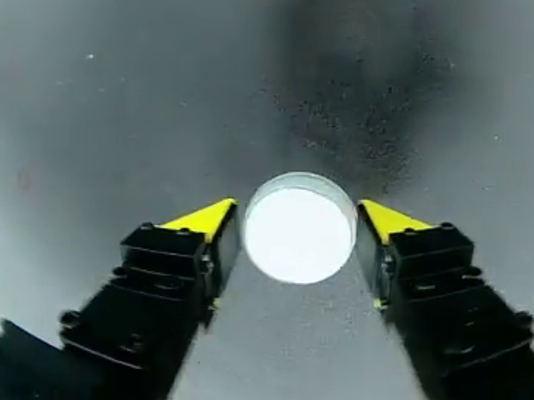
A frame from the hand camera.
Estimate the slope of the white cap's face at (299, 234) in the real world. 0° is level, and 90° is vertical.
3°.
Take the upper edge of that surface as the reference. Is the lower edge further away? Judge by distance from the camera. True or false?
True.
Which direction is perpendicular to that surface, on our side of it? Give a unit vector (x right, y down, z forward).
[-0.15, 0.18, -0.97]
